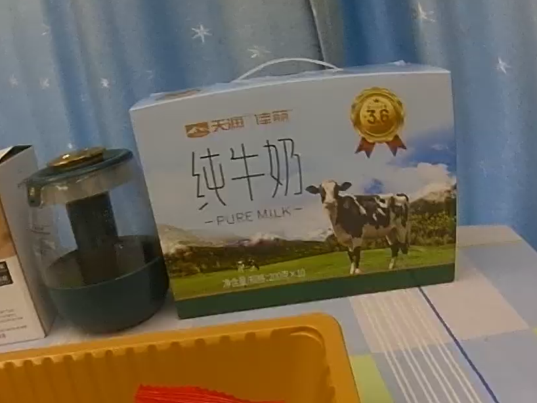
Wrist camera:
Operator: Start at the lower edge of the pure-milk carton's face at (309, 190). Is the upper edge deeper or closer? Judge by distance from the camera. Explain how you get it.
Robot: Normal (right, down, forward): x=0.07, y=0.27, z=-0.96
Result: Closer
